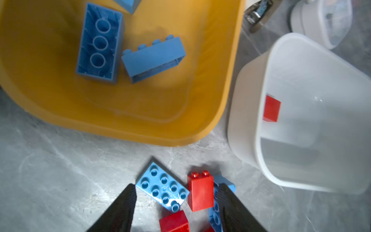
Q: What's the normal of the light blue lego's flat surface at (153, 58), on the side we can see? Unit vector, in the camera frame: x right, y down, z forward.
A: x=0.33, y=0.05, z=-0.94
